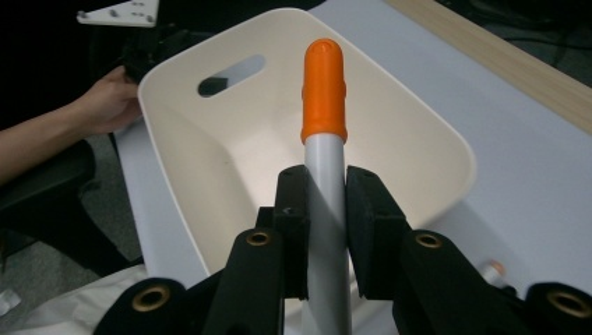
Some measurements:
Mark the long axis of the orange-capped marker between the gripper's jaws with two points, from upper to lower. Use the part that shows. (x=324, y=39) and (x=324, y=143)
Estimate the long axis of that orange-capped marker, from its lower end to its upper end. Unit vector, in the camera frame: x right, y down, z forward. (0.03, -0.94, 0.34)
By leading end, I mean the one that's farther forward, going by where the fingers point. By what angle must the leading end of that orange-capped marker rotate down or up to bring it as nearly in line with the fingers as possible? turn it 52° down
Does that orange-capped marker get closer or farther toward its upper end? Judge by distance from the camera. farther
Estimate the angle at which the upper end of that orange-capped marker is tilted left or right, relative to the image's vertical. 0°
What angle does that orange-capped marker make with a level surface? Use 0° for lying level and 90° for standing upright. 13°
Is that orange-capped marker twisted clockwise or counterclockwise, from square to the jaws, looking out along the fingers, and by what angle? 2° clockwise
